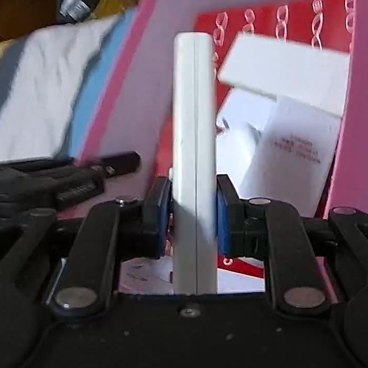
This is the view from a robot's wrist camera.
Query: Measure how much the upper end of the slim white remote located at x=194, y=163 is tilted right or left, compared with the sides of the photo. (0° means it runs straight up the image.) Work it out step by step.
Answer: Ends: upper x=193, y=31; lower x=193, y=294
Result: 0 deg
